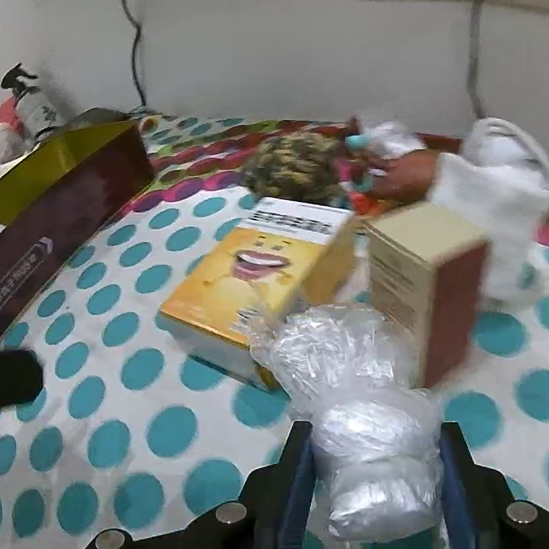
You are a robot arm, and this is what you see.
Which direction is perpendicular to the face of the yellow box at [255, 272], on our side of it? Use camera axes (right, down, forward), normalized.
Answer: x=-0.23, y=-0.73, z=-0.65
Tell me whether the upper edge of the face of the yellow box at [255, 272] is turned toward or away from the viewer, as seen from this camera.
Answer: away from the viewer
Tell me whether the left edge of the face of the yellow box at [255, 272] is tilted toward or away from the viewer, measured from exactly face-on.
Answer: away from the viewer
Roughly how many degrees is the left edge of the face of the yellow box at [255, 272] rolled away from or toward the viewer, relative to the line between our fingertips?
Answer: 3 deg away from the viewer
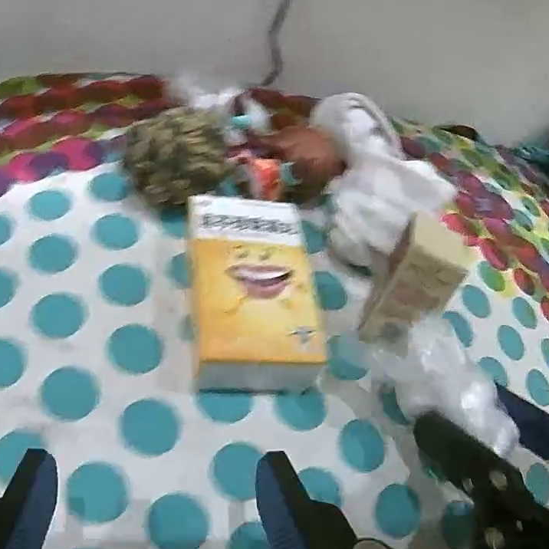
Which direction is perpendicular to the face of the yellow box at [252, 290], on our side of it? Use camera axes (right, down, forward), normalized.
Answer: x=0.28, y=-0.59, z=-0.76
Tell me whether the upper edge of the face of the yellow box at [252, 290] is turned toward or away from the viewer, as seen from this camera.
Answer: away from the viewer
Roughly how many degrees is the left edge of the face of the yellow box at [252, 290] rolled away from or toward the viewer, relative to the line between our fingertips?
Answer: 3 deg toward the viewer
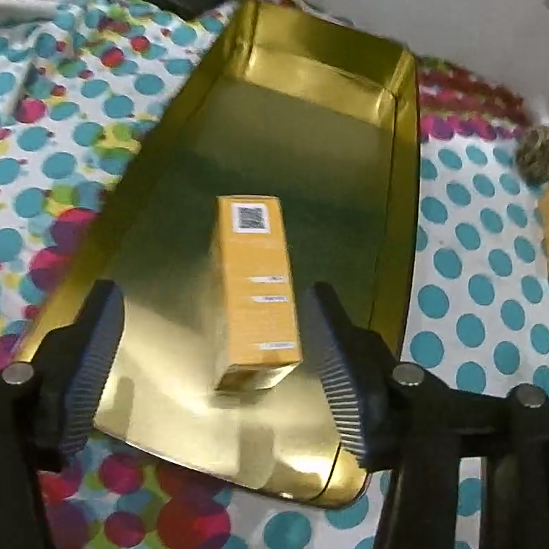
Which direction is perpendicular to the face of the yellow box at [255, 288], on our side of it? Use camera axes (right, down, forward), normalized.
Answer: x=0.22, y=-0.43, z=-0.88
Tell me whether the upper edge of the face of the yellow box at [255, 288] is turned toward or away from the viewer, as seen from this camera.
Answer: away from the viewer
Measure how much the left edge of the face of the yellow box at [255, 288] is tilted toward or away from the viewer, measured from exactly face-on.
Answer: 12 deg toward the viewer
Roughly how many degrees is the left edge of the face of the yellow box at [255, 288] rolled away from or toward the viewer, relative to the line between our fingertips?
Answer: 5 deg toward the viewer
